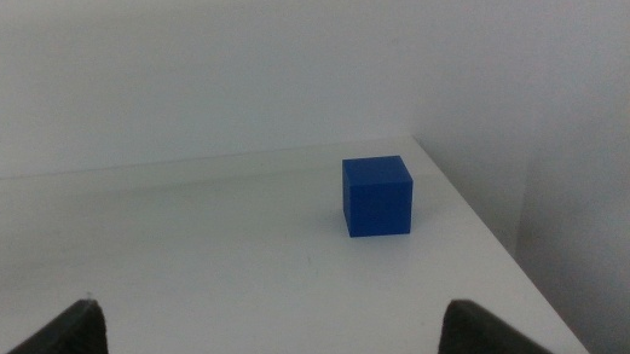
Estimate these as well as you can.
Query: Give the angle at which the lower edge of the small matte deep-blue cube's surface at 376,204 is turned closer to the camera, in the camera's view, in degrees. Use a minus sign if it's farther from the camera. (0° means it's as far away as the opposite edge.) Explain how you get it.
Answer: Normal (right, down, forward): [0.13, 0.52, -0.84]
Result: -35
